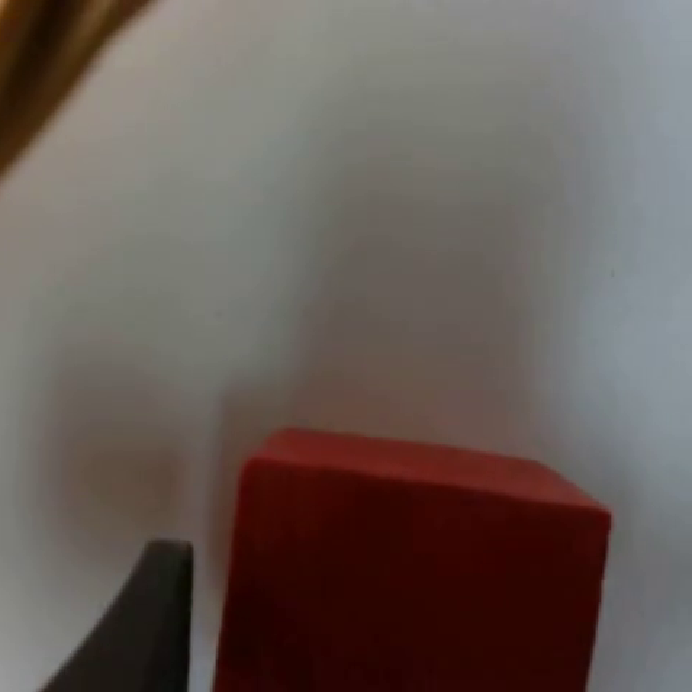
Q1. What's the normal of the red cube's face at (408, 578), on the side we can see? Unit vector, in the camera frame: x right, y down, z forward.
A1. [-0.04, -0.05, -1.00]

